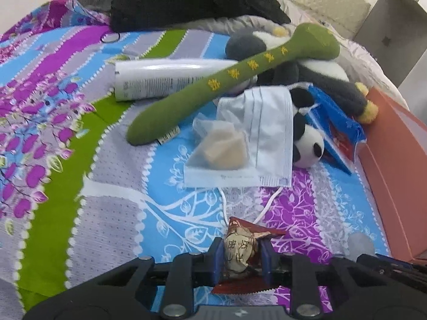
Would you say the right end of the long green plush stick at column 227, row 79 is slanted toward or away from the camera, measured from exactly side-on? Away
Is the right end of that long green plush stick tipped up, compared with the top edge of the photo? Yes
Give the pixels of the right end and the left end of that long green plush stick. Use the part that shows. column 333, row 33 and column 128, row 142
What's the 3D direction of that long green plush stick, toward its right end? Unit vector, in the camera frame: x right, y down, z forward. [0.74, -0.58, 0.34]
